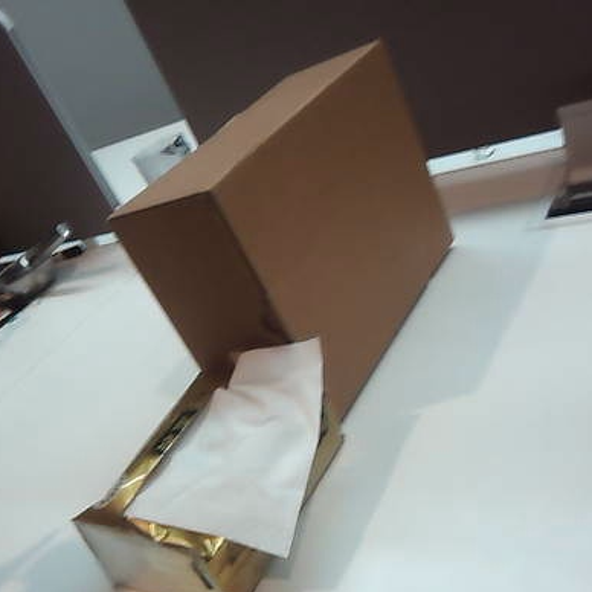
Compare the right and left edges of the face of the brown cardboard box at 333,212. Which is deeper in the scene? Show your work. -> Normal (right, down, forward): [0.79, -0.09, -0.61]
Result: right
